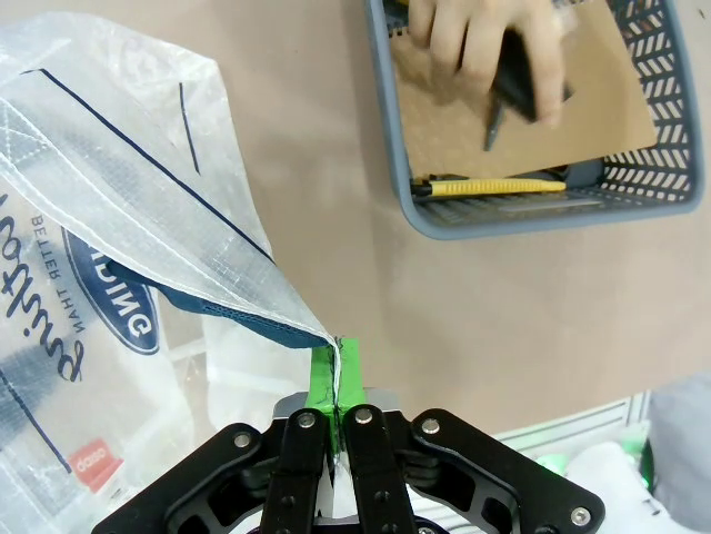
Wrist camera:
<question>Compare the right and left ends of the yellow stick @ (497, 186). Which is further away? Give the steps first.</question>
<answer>Ends: right (564, 186); left (430, 189)
Axis, left to right (right, down, forward): x=0.99, y=-0.09, z=0.11
Result: The right end</answer>
